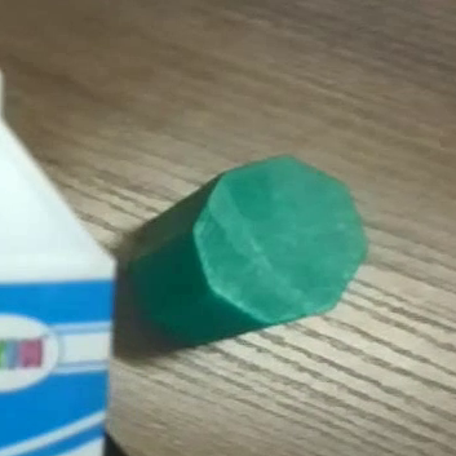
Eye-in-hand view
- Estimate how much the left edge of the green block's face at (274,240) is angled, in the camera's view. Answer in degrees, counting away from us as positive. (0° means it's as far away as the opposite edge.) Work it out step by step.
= Normal (right, down, forward): [0.34, -0.21, -0.91]
Result: -23
